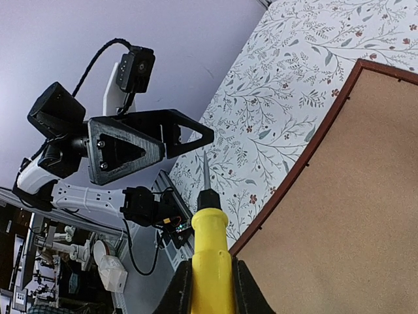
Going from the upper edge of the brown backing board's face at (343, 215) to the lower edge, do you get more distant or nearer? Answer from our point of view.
nearer
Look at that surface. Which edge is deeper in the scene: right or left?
the left edge
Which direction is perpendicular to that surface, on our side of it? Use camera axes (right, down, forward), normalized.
x=-0.75, y=-0.36, z=-0.55
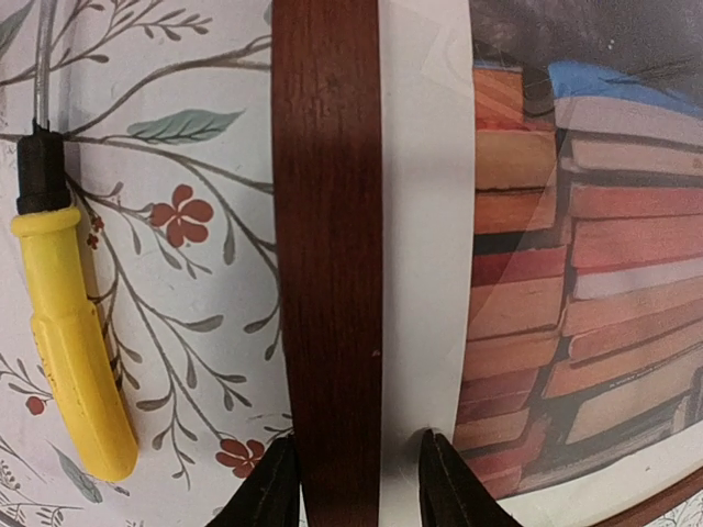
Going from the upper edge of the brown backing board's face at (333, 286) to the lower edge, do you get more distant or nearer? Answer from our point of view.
more distant
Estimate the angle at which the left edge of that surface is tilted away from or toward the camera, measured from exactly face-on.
toward the camera by 4°
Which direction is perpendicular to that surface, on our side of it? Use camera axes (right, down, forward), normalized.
x=0.11, y=0.23, z=-0.97
